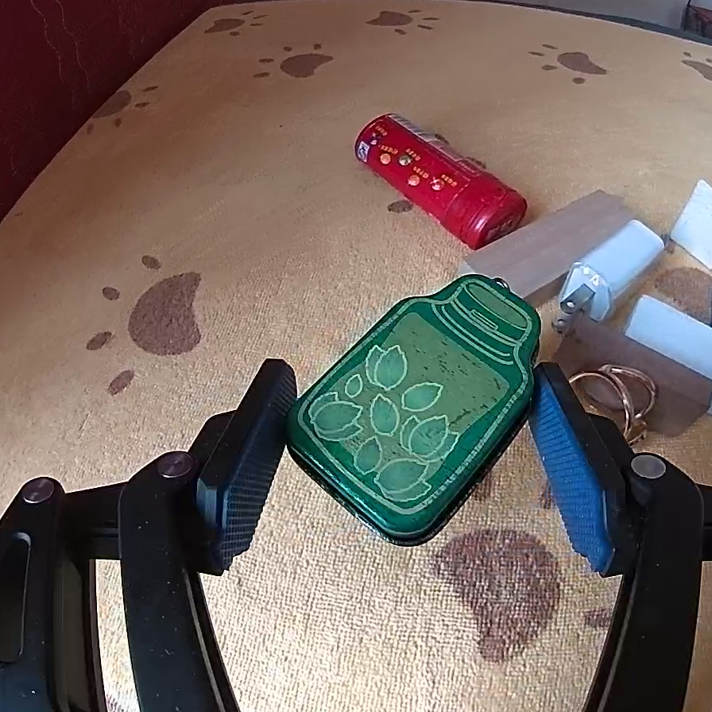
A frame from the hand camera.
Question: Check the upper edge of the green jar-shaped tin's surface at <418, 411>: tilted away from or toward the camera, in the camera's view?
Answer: Away from the camera.

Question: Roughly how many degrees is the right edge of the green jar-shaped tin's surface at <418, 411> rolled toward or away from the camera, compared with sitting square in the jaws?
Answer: 0 deg.

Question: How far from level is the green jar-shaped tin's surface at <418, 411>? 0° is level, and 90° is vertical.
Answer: 6 deg.

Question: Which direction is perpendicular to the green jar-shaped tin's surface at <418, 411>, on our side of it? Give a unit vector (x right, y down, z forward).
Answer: (-0.08, -0.42, -0.90)

